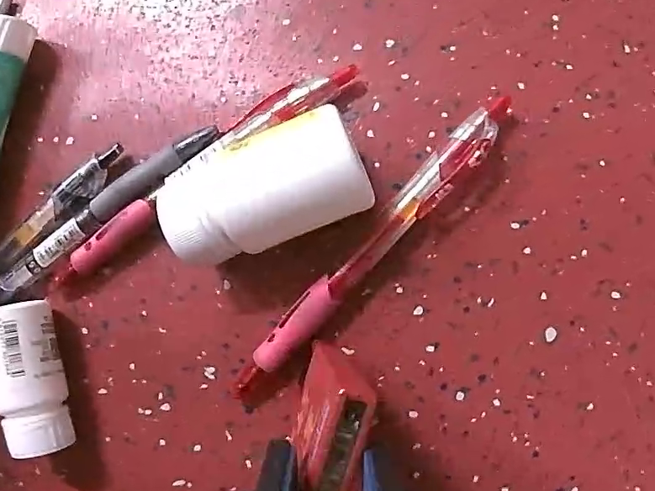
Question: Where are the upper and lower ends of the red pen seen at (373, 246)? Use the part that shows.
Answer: (510, 100) and (237, 394)

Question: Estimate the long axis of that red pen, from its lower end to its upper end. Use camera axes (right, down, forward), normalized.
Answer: x=0.68, y=-0.74, z=0.02

